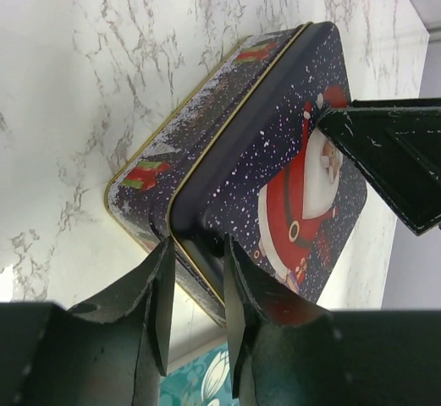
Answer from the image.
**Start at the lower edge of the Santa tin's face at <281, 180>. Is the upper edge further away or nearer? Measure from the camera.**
Nearer.

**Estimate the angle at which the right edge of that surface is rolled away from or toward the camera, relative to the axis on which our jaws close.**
Away from the camera by 46°.

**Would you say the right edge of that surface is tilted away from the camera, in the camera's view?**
Yes.

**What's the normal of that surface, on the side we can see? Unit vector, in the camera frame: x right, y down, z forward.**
[0.76, 0.13, -0.64]

